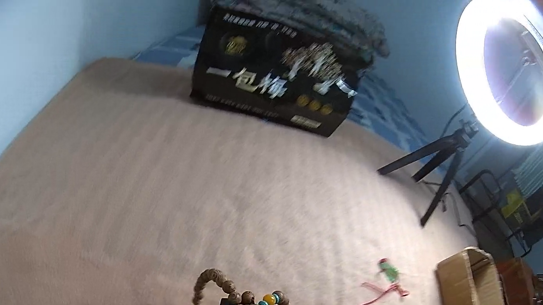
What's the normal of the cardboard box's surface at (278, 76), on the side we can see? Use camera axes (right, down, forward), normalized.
x=0.17, y=0.43, z=-0.89

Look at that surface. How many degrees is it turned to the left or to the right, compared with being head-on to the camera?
12 degrees to the right

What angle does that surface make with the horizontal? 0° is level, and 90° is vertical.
74 degrees

